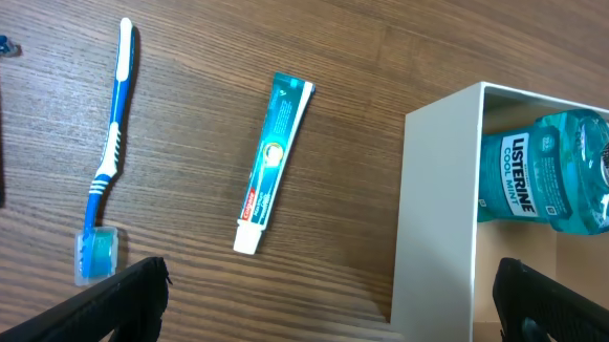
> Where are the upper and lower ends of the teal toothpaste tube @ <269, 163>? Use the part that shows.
<296, 78> and <241, 252>
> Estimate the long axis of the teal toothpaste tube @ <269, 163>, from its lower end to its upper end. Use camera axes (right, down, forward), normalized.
[0.27, -0.94, 0.20]
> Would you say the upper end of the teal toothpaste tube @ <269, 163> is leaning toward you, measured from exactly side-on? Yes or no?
no
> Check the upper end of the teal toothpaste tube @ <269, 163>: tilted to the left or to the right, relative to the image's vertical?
right
